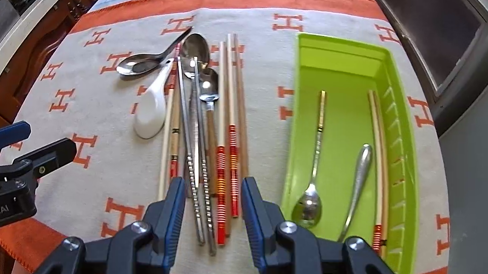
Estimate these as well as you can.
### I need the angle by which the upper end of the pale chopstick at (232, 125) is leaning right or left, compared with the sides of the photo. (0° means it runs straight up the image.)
Left by 2°

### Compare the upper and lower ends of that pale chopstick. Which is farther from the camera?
Upper

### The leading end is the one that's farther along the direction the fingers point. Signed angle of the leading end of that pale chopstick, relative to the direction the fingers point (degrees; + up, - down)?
45

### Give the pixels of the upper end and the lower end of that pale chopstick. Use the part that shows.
(229, 34) and (234, 217)

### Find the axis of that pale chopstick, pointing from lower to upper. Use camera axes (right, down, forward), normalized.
[-0.05, -0.89, 0.46]

